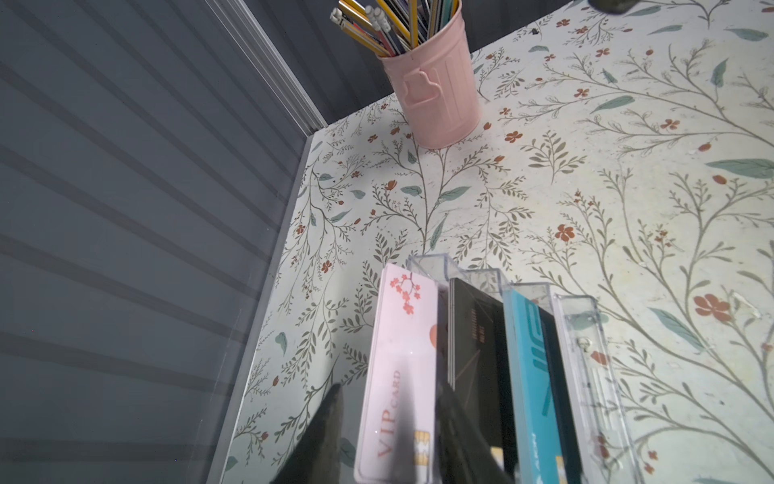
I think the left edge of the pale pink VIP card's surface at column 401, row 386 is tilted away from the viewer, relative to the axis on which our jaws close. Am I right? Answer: No.
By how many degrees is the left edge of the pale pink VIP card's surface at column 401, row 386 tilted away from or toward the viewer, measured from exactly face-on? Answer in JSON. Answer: {"direction": "toward", "degrees": 28}
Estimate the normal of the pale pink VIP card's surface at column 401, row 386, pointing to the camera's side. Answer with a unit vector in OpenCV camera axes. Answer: [0.42, -0.42, -0.80]
